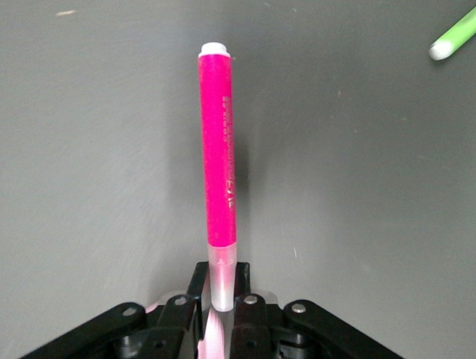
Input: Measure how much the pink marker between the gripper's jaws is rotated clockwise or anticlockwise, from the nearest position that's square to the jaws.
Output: anticlockwise by 1 degree
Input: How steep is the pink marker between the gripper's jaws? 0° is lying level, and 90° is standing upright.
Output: 2 degrees
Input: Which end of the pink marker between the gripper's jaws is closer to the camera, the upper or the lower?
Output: upper
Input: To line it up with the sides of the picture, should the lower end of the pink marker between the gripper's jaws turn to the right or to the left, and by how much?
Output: turn it left by 3 degrees
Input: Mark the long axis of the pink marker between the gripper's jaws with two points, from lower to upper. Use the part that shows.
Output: [225, 311] and [213, 42]
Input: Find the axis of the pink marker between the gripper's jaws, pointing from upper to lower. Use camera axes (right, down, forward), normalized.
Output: (0.03, 0.99, 0.17)
